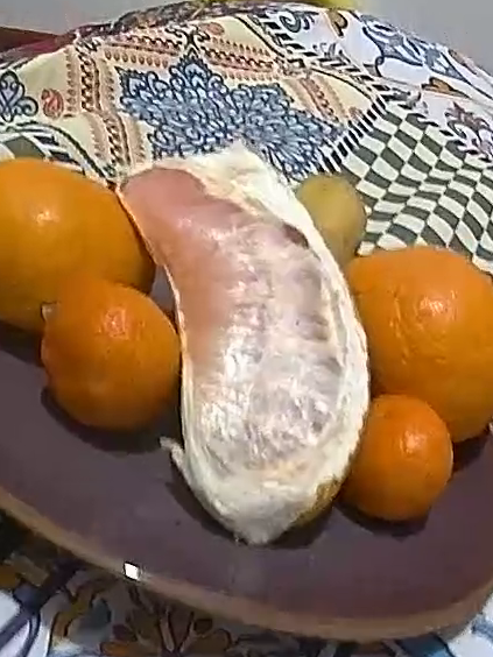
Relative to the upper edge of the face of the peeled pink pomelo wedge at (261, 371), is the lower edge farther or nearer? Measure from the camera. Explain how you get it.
Normal (right, down, forward): x=0.07, y=-0.55, z=-0.83
Result: Nearer
